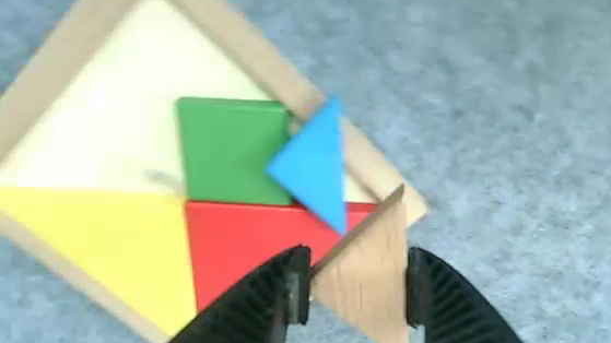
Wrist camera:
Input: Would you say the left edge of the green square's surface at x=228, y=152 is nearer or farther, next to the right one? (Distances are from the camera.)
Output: Farther
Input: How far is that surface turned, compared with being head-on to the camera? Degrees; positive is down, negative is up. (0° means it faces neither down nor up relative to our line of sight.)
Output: 19
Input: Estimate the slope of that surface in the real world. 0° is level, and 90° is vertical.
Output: 1°
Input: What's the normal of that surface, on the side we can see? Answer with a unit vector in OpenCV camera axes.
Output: [-0.09, 0.36, -0.93]
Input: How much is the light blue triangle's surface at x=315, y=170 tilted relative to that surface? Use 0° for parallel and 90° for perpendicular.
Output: 15°
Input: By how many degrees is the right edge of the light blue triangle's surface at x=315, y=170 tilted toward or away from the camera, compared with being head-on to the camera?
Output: Away from the camera by 3°
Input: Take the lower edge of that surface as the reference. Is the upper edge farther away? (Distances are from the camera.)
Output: No
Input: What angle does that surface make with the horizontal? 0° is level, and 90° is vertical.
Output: 15°
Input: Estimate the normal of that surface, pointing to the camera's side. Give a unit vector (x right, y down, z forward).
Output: [0.04, 0.15, -0.99]
